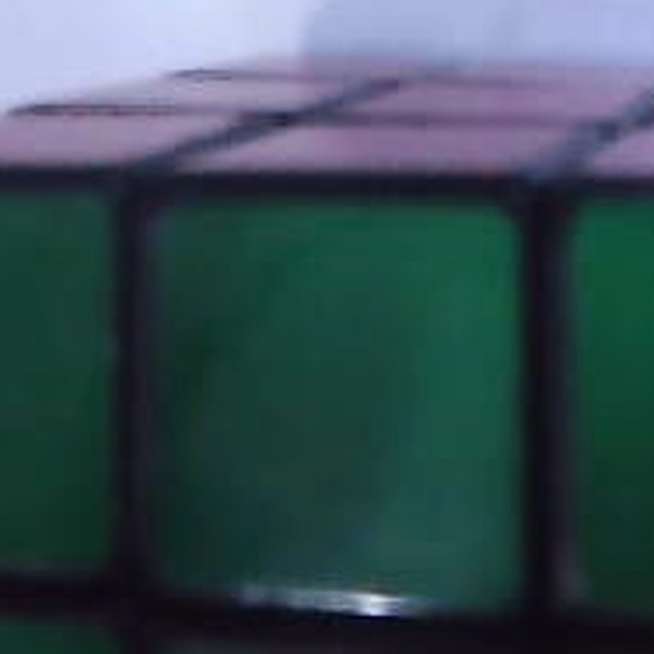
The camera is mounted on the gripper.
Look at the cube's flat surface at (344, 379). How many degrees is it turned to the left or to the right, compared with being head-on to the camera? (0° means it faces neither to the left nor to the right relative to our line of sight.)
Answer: 19° to the left
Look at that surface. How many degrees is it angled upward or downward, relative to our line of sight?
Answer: 18° downward
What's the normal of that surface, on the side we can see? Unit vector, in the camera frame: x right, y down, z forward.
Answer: [-0.31, 0.27, -0.91]
